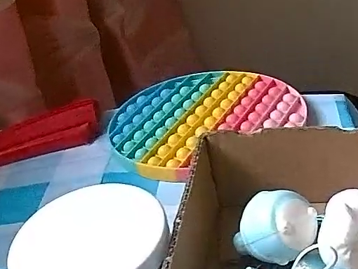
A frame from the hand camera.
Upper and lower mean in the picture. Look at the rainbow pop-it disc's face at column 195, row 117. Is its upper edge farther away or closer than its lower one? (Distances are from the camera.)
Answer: farther away
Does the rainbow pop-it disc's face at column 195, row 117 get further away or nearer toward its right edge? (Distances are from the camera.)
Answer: nearer
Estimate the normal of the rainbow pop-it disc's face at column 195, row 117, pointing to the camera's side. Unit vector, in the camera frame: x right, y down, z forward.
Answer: x=-0.14, y=-0.85, z=-0.51
